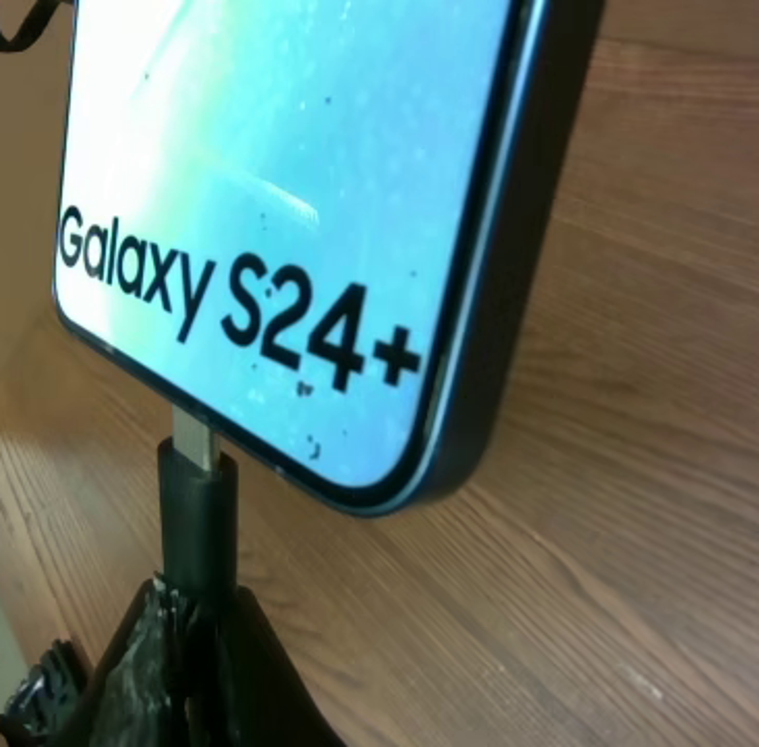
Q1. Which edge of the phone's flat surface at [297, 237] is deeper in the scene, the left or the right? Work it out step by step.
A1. Normal (right, down, forward): [-0.56, 0.02, -0.83]
Result: Left

